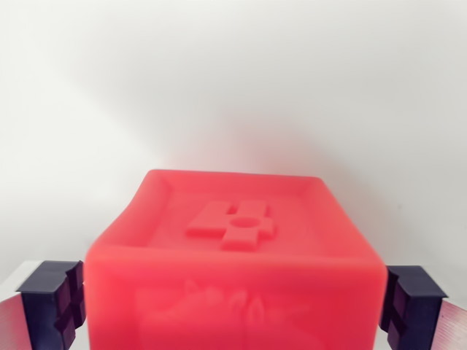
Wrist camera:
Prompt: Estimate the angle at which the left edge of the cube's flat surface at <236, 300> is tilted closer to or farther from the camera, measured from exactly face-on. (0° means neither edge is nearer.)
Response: 0 deg.

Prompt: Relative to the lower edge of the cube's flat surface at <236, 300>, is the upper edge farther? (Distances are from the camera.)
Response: Nope.

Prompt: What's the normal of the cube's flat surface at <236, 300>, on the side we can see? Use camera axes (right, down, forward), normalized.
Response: (0.00, 0.31, -0.95)

